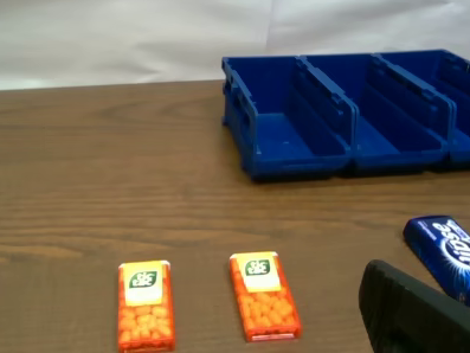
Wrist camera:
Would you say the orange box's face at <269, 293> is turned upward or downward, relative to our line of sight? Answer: Upward.
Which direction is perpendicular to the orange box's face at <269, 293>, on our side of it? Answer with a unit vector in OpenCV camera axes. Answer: x=0.05, y=-0.77, z=-0.64
